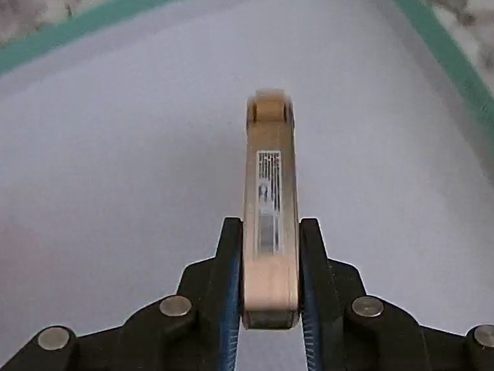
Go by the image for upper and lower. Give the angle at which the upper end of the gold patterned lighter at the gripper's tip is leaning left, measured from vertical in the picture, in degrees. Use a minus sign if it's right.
-1

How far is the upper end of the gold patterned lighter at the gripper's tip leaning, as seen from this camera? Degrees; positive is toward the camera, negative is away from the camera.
-33

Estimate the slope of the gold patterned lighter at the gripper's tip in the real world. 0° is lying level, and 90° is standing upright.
15°

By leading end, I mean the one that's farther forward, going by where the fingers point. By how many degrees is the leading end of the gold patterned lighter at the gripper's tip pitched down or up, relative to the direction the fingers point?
up by 33°

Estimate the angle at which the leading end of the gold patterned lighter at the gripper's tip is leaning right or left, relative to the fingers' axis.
right by 1°

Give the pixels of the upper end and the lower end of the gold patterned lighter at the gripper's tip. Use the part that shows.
x=272, y=90 and x=269, y=330

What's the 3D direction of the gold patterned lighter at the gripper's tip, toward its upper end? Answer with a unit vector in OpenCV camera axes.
[0.05, -0.84, 0.55]

